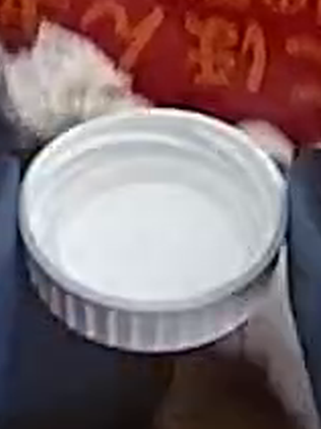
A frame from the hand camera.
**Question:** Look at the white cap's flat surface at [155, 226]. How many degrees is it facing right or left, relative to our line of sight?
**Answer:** 1 deg right.

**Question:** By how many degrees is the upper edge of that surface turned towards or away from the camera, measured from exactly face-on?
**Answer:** 40 deg away.

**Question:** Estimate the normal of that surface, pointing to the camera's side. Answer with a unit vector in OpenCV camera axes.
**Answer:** [0.01, -0.65, -0.76]

